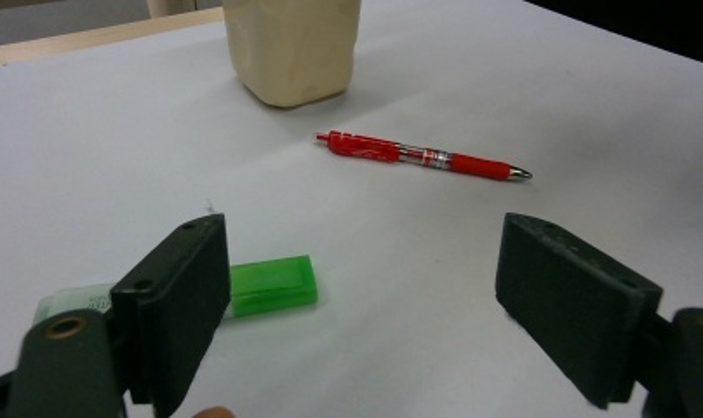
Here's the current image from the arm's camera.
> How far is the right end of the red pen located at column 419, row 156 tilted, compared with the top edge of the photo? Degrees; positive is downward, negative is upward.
10
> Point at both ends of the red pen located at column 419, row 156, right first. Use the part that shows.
column 531, row 176 and column 316, row 139
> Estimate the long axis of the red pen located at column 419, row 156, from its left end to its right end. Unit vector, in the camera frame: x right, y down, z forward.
x=0.98, y=0.18, z=-0.05
